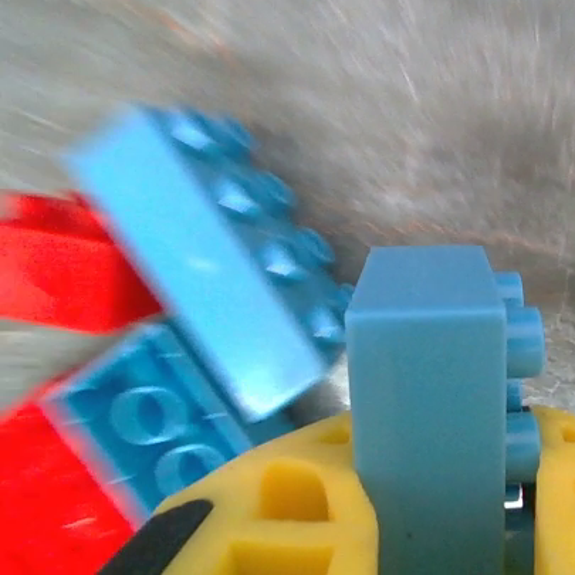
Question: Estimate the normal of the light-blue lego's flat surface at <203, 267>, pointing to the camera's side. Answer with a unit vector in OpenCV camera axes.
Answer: x=-0.35, y=0.19, z=-0.92

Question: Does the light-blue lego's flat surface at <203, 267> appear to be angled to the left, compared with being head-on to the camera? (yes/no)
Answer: yes

